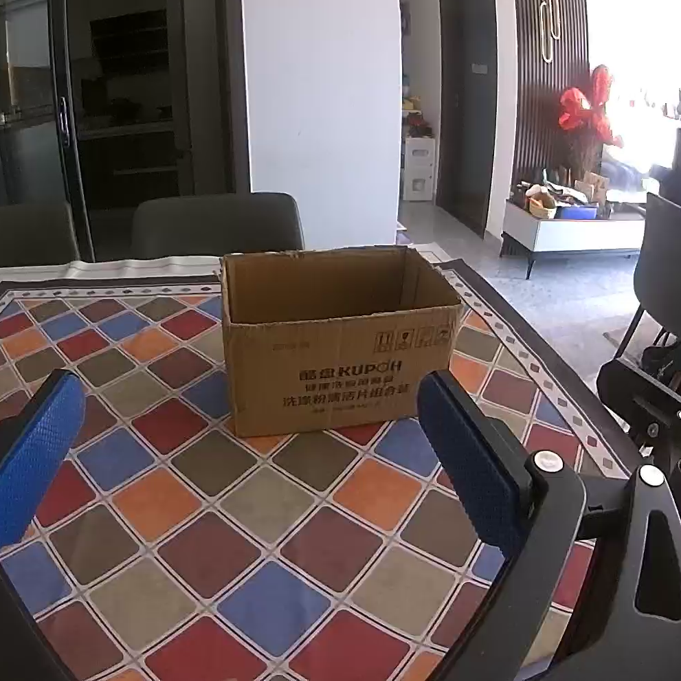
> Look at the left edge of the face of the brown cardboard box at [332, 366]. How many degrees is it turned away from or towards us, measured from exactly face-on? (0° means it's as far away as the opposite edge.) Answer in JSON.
{"direction": "towards", "degrees": 16}
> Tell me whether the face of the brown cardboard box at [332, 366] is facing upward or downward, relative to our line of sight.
Down
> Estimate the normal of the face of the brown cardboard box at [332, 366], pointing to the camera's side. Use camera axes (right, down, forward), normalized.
(0.23, 0.60, -0.77)
